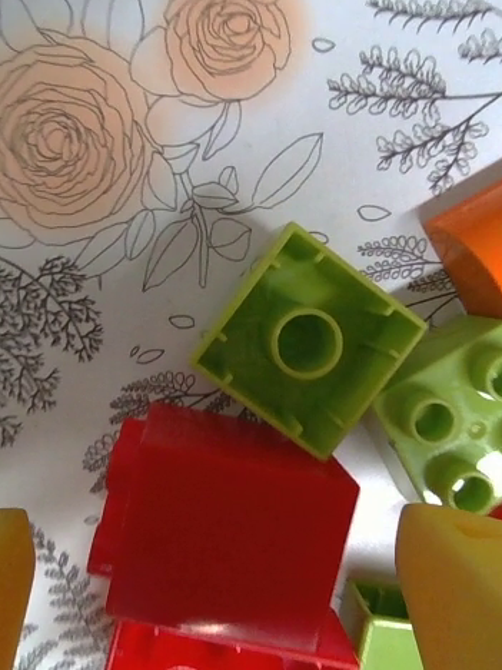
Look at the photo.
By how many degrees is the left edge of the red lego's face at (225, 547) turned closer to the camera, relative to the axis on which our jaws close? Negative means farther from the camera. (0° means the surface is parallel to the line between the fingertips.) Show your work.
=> Normal (right, down, forward): [0.13, 0.08, -0.99]
Line between the fingertips: [1.00, -0.02, 0.07]
Result: 3
